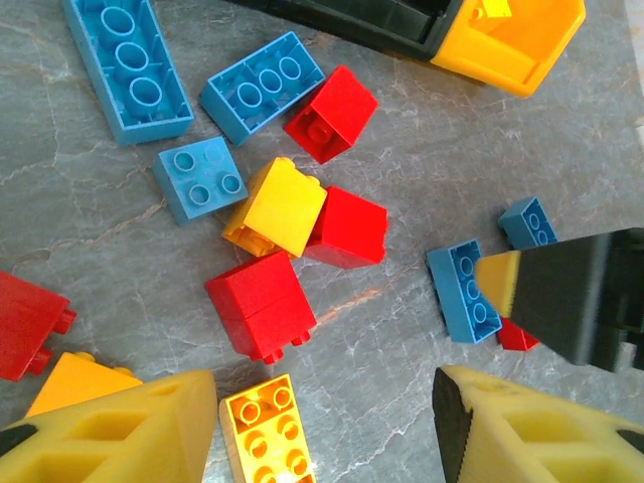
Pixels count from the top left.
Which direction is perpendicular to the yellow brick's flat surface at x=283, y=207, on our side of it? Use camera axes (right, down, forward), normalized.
(0.52, -0.16, -0.84)

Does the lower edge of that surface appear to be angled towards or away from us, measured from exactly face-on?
towards

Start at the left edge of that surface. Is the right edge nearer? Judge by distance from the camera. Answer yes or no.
no

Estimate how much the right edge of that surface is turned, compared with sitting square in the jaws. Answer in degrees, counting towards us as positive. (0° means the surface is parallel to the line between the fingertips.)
-32

